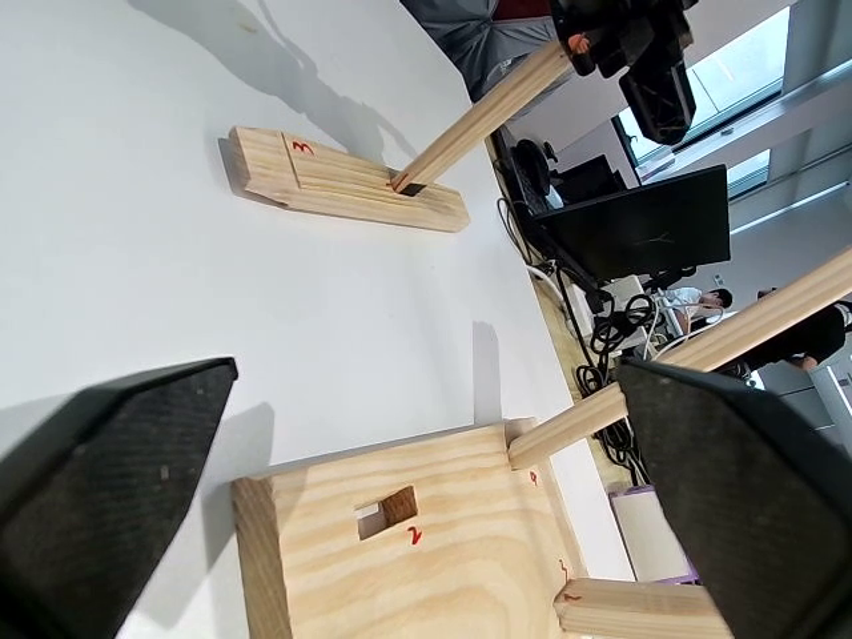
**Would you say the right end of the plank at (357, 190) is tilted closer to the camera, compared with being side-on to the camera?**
no

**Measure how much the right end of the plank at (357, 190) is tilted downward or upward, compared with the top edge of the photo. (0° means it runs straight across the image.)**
down by 16 degrees

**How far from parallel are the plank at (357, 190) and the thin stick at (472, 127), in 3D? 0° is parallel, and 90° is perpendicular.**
89 degrees

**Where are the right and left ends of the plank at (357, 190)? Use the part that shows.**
(468, 221) and (228, 154)

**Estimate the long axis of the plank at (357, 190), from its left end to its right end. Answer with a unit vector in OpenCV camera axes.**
(0.53, -0.08, 0.84)

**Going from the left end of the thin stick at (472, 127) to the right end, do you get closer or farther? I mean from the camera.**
closer

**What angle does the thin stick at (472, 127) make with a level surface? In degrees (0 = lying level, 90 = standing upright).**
87 degrees

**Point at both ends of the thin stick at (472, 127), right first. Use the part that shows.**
(564, 50) and (396, 192)

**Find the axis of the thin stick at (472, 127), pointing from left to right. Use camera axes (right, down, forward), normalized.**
(0.75, -0.45, -0.48)

